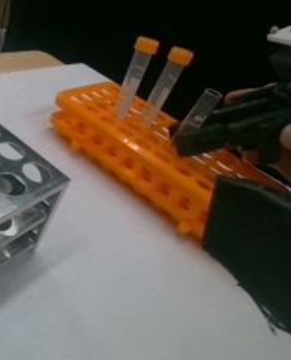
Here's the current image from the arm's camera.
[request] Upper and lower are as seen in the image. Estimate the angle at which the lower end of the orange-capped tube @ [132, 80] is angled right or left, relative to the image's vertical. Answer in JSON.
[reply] {"direction": "left", "degrees": 22}
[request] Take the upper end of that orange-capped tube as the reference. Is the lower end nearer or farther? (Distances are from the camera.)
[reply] farther
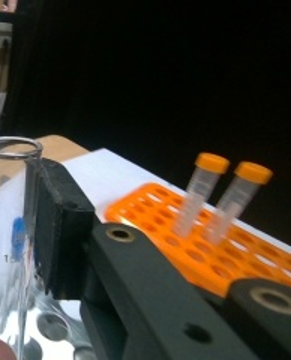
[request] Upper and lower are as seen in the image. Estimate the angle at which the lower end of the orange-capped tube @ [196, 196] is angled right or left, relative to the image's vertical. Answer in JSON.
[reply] {"direction": "left", "degrees": 25}
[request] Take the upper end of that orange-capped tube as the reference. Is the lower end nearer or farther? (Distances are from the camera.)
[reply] farther
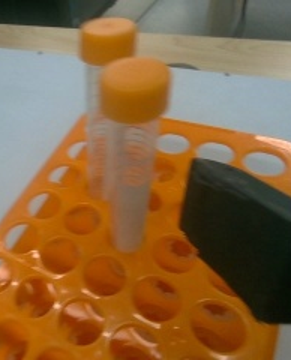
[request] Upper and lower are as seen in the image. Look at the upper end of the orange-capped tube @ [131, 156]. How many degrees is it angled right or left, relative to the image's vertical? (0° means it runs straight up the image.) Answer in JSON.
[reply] {"direction": "right", "degrees": 4}
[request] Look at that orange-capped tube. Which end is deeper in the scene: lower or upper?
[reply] lower
